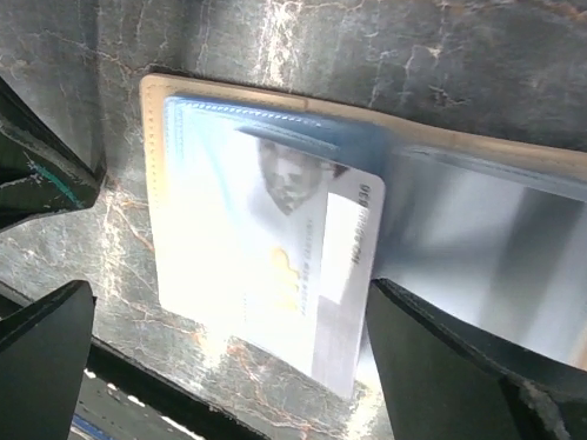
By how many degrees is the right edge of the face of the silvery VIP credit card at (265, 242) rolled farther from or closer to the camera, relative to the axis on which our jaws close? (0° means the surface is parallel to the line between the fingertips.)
34 deg closer to the camera
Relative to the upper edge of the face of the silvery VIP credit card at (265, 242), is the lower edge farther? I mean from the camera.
yes
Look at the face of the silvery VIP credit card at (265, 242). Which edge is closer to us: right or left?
the right edge
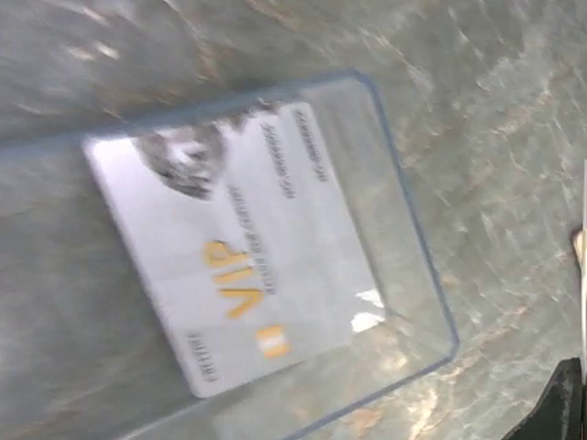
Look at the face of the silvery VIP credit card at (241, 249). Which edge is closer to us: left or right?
the left edge
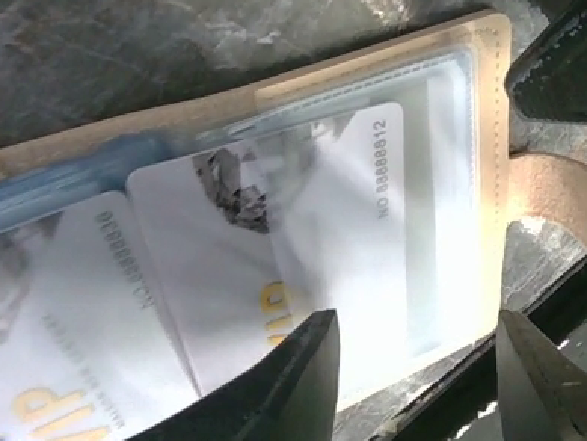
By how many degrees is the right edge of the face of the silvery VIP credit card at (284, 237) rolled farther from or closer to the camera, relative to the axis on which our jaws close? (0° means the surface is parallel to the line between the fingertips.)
30 deg farther from the camera
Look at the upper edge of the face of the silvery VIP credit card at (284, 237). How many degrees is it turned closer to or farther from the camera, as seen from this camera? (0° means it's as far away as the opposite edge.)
34 deg closer to the camera
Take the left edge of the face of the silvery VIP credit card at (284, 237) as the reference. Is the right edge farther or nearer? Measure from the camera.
farther
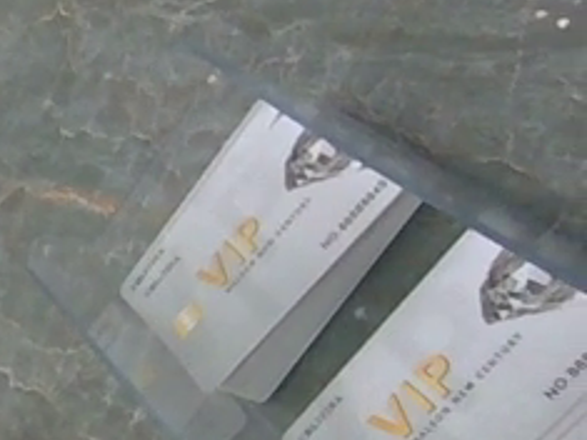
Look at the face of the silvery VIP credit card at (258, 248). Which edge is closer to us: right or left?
the right edge
